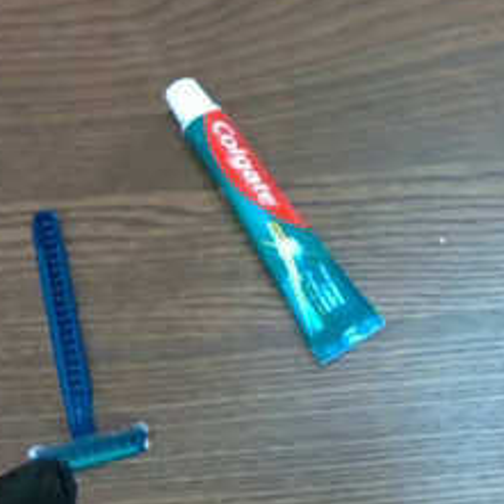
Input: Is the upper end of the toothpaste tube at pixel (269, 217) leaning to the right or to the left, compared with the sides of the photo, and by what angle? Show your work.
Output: Ends: upper (174, 82); lower (358, 345)
Result: Left by 35°.
